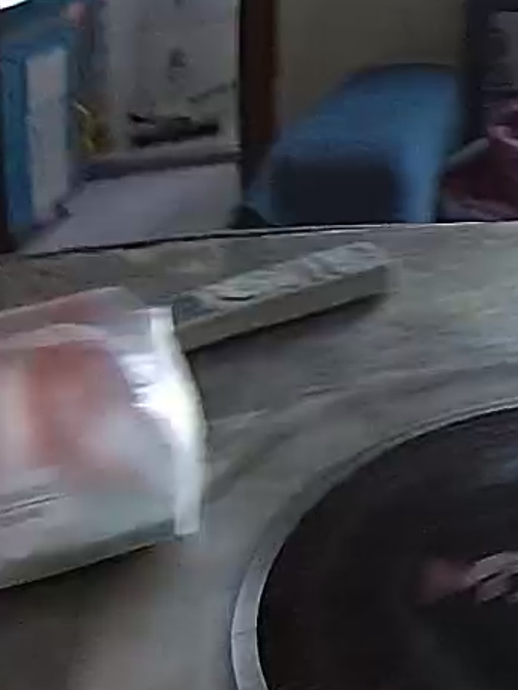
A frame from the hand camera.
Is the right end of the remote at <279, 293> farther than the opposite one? yes
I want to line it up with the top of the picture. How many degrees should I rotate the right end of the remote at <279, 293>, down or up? turn it 17° down
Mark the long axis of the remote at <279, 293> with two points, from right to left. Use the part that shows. <388, 263> and <173, 327>
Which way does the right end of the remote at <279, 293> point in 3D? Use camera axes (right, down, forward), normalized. x=0.93, y=-0.25, z=0.26
